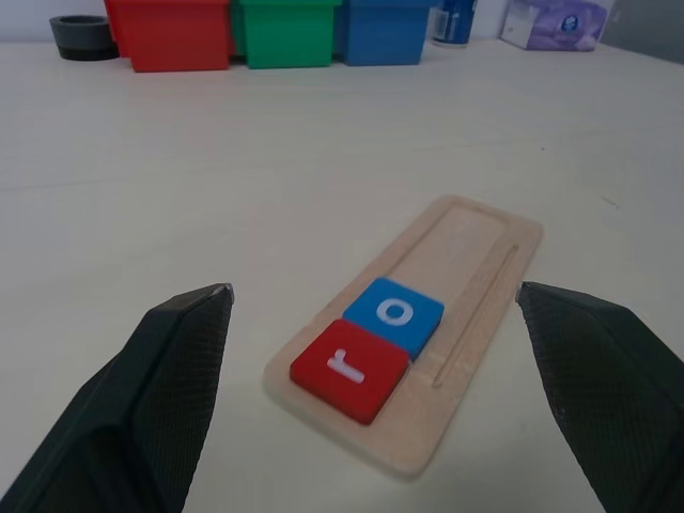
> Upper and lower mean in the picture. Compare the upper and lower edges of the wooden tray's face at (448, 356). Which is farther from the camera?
upper
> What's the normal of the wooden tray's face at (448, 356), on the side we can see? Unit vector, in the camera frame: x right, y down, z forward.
[0.04, -0.81, -0.59]
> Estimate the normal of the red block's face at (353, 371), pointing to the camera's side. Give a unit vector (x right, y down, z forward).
[0.04, -0.79, -0.61]
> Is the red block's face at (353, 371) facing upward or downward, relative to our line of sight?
up
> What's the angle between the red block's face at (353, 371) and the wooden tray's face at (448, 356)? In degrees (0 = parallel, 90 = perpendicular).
2 degrees
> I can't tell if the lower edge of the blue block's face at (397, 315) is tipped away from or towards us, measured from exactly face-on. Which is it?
towards
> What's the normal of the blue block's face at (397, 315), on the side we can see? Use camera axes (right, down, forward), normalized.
[0.04, -0.79, -0.61]
